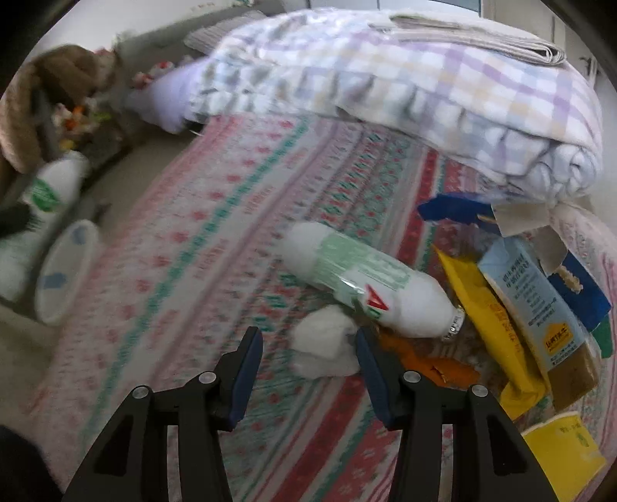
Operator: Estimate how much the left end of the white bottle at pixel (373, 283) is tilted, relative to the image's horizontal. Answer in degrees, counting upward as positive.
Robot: 29
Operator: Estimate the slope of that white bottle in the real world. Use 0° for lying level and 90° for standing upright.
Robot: 1 degree
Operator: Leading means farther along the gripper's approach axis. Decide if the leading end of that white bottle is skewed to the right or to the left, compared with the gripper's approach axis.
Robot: to the left
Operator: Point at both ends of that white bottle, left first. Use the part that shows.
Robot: (285, 236) and (458, 331)
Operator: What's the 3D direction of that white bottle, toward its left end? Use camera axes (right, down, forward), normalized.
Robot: x=-0.81, y=-0.43, z=0.41
